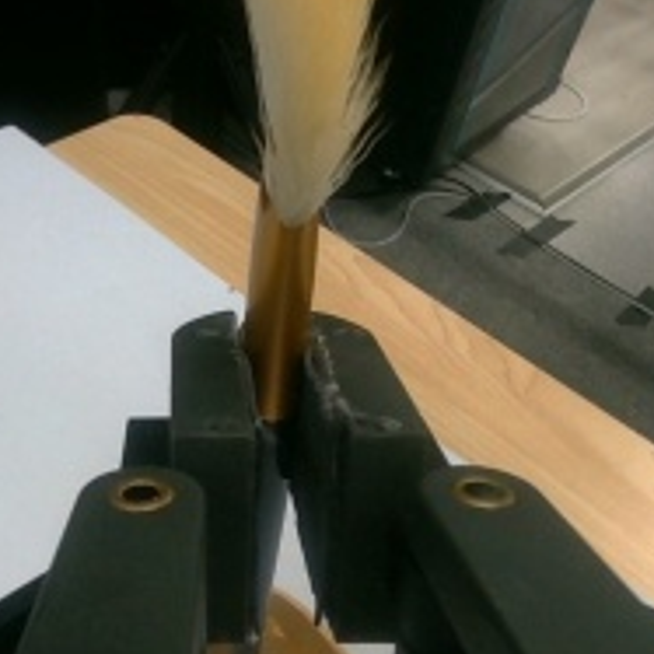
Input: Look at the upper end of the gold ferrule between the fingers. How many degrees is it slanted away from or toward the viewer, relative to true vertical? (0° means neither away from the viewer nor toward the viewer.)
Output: Away by 21 degrees
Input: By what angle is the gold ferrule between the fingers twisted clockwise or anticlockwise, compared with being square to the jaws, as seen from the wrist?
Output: Clockwise by 2 degrees
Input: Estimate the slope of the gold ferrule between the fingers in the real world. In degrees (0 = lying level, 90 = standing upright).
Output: 68 degrees
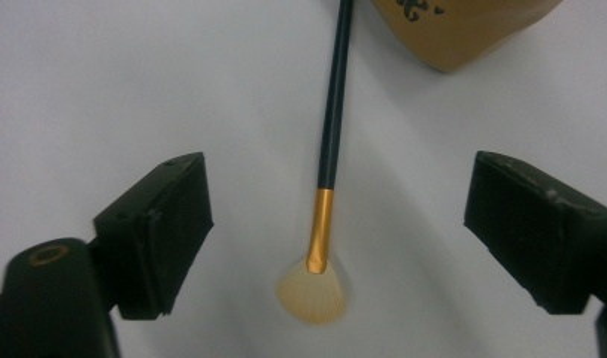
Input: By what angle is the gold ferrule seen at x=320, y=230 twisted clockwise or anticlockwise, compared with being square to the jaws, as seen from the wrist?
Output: Clockwise by 7 degrees
